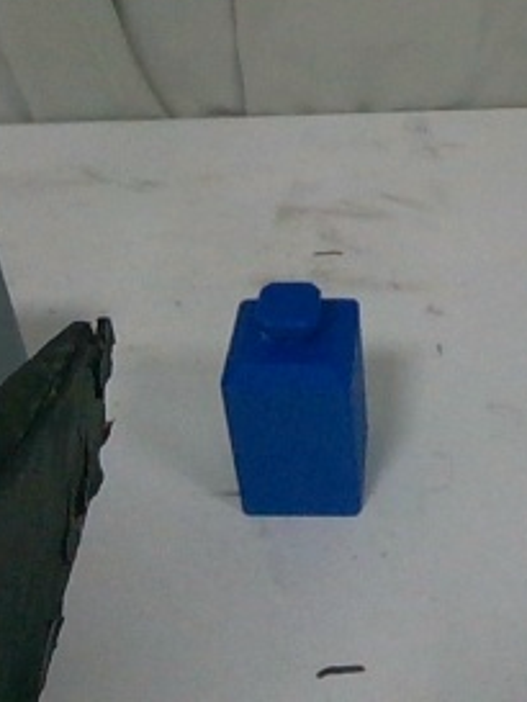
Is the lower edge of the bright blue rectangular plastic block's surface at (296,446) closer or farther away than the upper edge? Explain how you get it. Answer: Normal (right, down, forward): [-0.11, 0.71, -0.70]
Result: Farther away.
